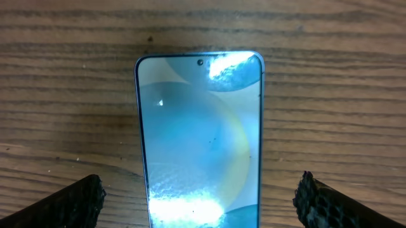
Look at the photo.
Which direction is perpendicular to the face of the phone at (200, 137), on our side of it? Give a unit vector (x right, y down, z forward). [0.09, 0.19, -0.98]
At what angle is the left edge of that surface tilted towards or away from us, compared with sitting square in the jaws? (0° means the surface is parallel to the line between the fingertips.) 5 deg towards us
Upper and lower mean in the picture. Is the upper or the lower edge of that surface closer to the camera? the upper edge
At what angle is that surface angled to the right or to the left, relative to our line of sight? 5 deg to the right
